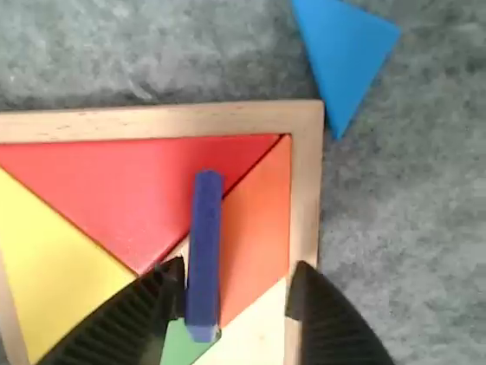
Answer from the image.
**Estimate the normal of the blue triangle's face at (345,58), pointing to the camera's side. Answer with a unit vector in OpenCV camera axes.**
x=-0.03, y=0.31, z=-0.95

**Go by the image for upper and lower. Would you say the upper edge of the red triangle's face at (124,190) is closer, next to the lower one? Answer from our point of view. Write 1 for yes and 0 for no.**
1

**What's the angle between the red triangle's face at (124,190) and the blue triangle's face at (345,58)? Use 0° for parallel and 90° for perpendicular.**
2°

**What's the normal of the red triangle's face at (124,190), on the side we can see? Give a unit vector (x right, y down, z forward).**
x=0.00, y=0.29, z=-0.96

